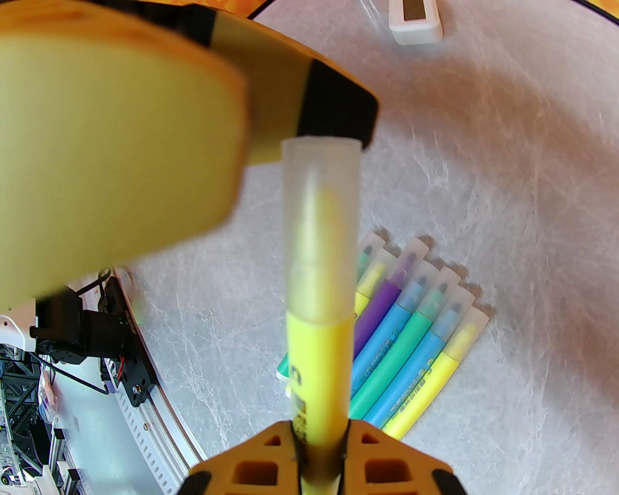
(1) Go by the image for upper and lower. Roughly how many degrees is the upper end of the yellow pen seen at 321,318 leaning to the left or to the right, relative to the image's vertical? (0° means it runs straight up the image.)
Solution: left by 1°
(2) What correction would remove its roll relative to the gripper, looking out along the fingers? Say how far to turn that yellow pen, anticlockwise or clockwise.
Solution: turn it clockwise by 1°
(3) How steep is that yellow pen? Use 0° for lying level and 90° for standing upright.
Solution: 29°
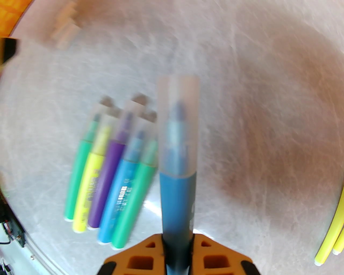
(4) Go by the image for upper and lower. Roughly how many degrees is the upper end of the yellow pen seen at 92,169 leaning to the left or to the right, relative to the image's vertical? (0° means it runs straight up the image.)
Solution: right by 17°
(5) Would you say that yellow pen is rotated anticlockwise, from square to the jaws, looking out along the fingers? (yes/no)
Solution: no
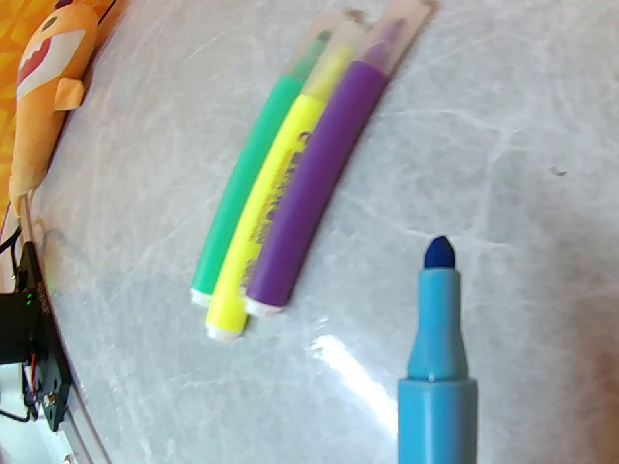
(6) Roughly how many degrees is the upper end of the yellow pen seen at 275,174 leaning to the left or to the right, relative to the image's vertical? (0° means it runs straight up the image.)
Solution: right by 25°
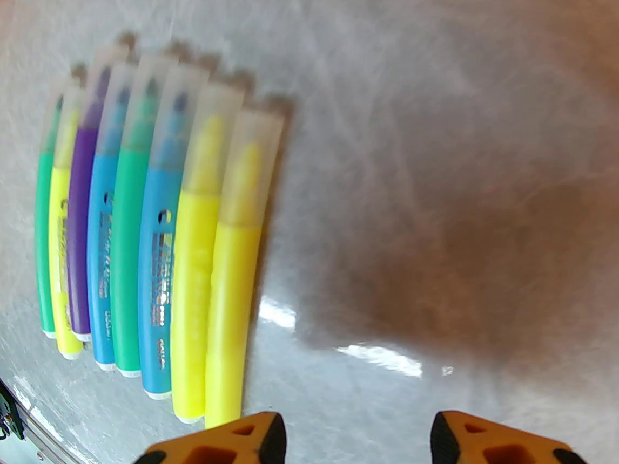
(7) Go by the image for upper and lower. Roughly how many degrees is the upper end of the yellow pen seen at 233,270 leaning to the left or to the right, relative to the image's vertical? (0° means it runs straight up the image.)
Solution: right by 7°
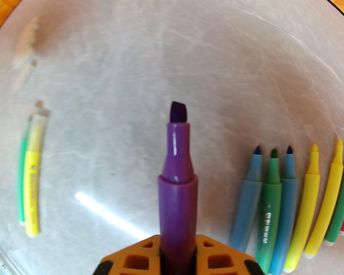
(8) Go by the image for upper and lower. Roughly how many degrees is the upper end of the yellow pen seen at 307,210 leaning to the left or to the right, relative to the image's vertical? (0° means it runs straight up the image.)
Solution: right by 12°
